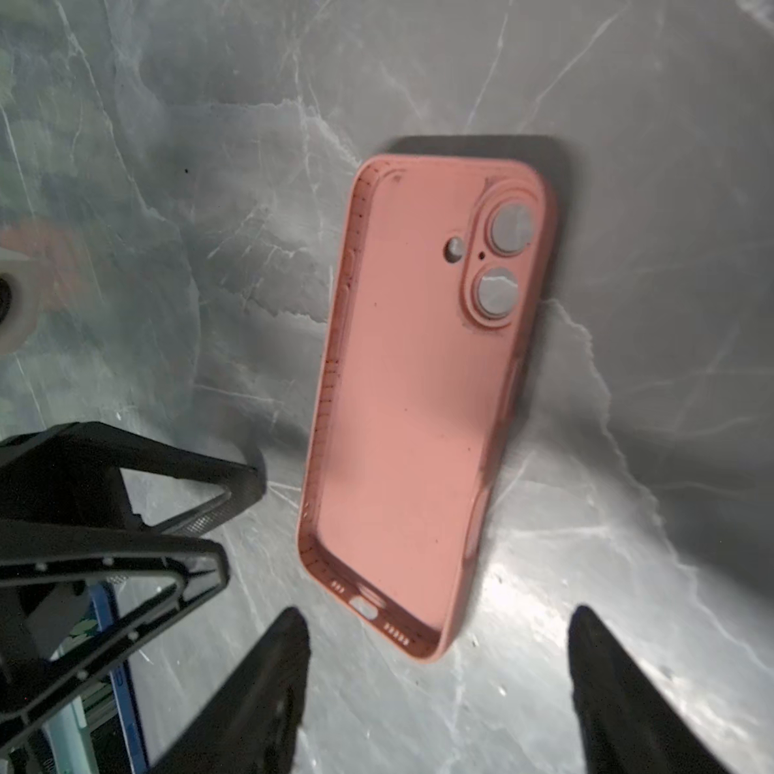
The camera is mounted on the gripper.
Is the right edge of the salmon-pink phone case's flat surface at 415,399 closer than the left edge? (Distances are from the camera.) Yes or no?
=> Yes
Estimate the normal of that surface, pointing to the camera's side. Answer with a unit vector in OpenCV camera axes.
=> x=-0.62, y=0.08, z=-0.78
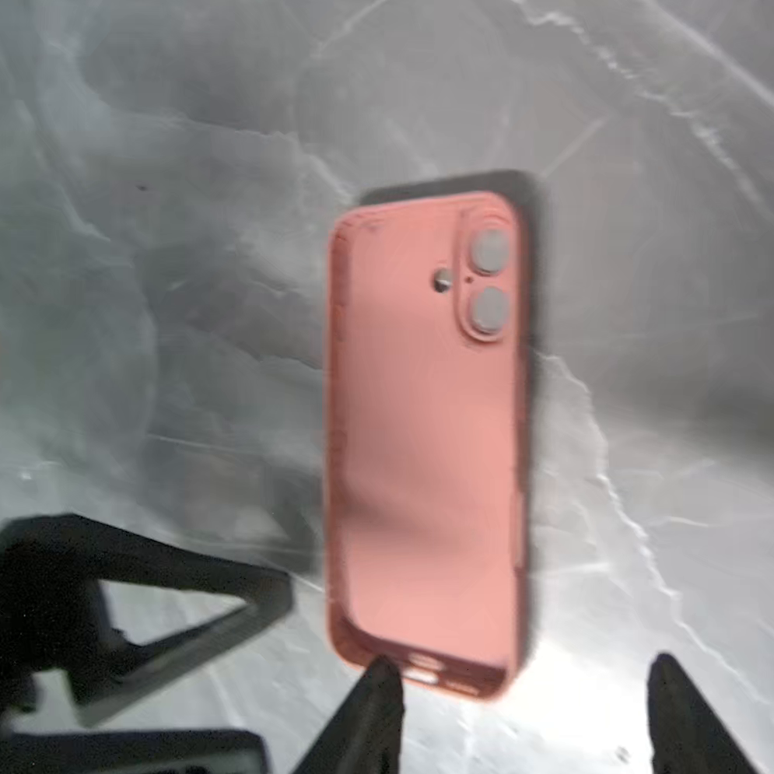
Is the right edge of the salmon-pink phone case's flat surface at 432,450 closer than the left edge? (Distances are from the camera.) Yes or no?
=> Yes
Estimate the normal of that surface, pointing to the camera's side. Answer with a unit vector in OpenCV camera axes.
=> x=-0.57, y=0.03, z=-0.82
